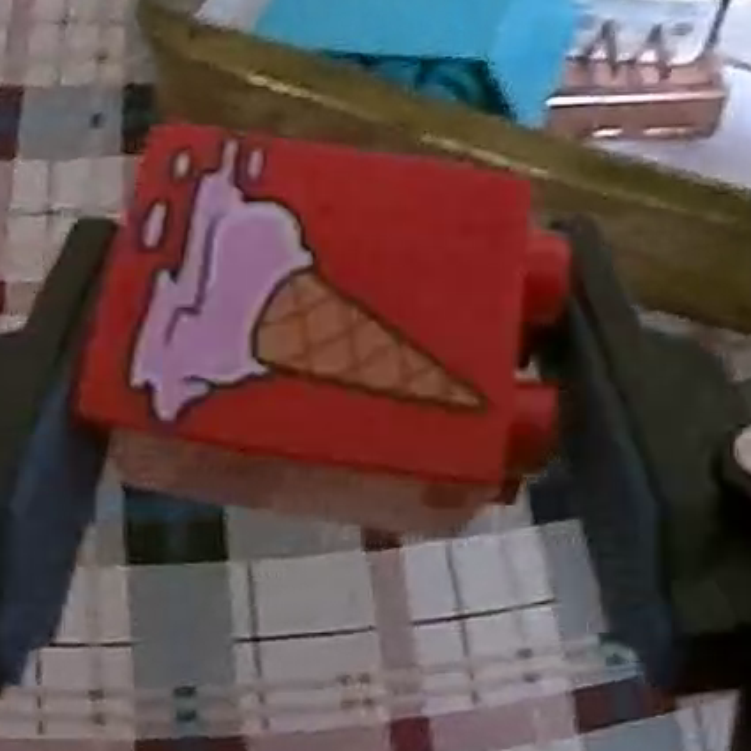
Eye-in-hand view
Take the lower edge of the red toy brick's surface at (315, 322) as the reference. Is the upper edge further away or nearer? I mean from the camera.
Further away.

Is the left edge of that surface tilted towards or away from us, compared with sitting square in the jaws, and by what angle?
Away by 2 degrees.

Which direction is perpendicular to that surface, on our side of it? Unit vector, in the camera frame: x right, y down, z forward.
[0.02, -0.31, -0.95]

